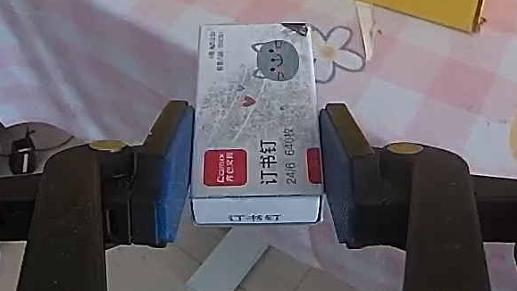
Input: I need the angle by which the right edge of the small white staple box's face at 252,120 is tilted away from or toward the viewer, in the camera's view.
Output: toward by 2°
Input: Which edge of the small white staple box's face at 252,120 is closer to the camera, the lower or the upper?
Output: lower
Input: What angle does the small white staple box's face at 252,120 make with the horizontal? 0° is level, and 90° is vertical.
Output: 3°
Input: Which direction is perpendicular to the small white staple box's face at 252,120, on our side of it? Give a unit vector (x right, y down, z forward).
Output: x=-0.02, y=-0.55, z=-0.84
